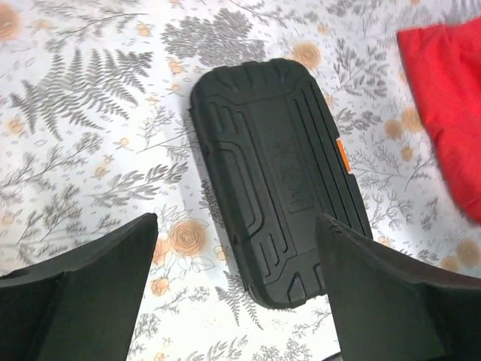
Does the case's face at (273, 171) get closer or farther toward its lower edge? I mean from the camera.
closer
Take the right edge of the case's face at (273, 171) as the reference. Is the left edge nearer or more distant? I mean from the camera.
nearer
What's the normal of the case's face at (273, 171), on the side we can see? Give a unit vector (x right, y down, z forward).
(0.21, -0.18, -0.96)
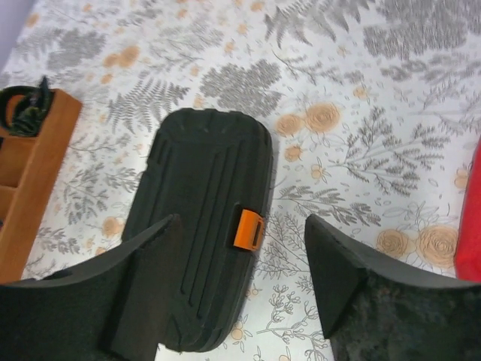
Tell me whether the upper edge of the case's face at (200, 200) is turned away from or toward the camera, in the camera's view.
away from the camera
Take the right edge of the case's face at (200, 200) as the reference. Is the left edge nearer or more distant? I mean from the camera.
more distant
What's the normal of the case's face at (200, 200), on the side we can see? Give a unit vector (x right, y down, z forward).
(-0.36, -0.30, -0.88)
